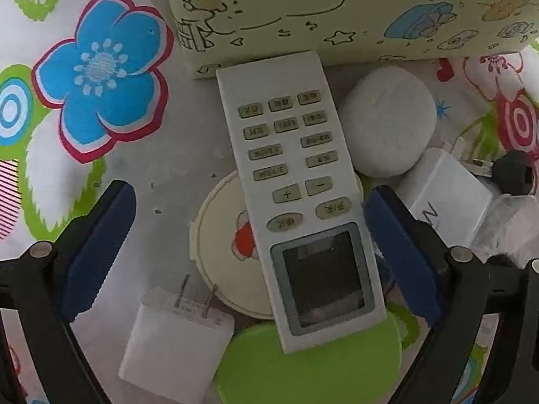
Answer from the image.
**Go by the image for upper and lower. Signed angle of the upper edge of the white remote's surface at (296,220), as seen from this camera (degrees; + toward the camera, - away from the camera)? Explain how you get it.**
Normal (right, down, forward): (0.08, 0.02, -1.00)
Result: 4

